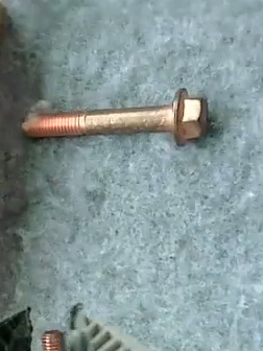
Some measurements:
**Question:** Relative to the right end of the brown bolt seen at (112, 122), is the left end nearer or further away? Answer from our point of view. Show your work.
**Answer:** Ends: left (22, 127); right (207, 117)
Axis, right to left (right, down, forward): x=-0.94, y=-0.02, z=0.35
Result: Further away

